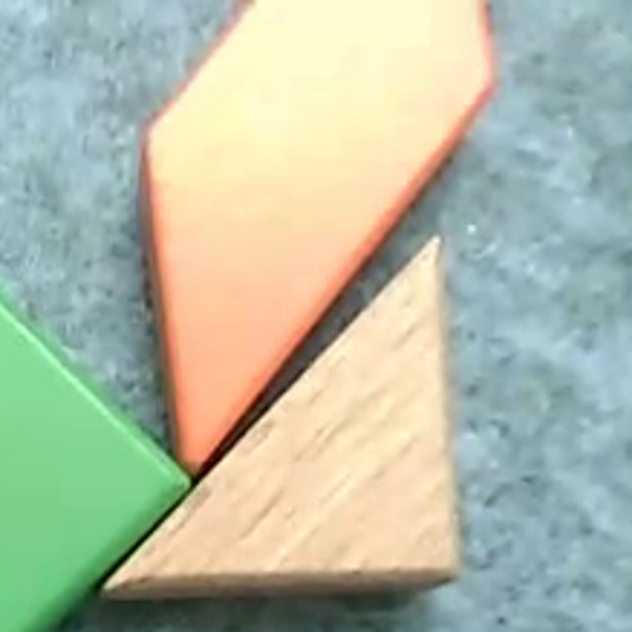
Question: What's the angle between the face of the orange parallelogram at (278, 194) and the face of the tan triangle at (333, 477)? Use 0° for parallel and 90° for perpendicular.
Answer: 3 degrees

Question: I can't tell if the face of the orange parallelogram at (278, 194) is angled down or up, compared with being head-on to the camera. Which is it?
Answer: Up

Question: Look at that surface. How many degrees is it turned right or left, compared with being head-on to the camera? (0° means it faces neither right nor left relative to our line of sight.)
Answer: 9 degrees right

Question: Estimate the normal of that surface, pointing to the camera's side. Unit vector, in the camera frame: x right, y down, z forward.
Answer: x=0.18, y=-0.33, z=-0.93

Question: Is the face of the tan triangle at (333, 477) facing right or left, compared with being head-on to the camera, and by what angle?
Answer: 14 degrees right

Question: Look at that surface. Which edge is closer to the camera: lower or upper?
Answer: The lower edge

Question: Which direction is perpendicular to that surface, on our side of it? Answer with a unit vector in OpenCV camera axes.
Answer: x=0.22, y=-0.37, z=-0.90

